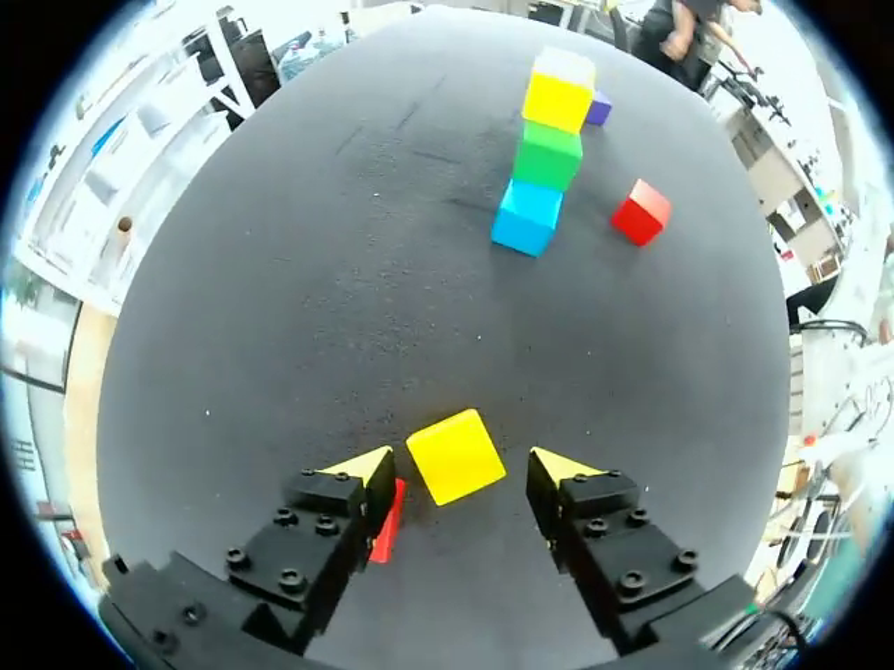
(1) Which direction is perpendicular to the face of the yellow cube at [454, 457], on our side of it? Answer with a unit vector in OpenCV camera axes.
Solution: x=0.02, y=-0.23, z=-0.97
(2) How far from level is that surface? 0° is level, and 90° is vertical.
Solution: 1 deg
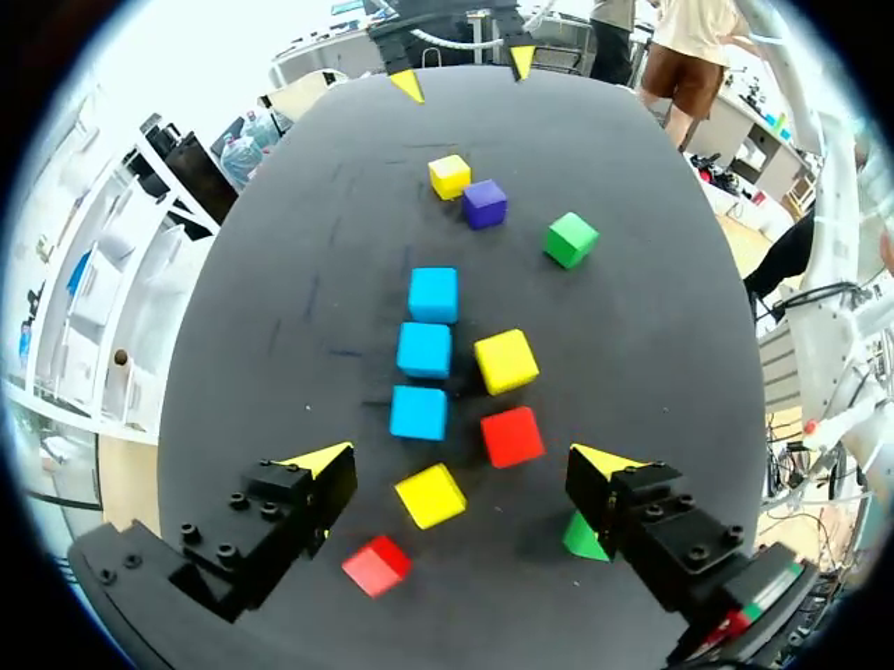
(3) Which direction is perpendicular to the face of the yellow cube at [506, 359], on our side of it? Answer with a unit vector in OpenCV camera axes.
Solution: x=-0.09, y=-0.36, z=-0.93
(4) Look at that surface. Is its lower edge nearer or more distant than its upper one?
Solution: nearer
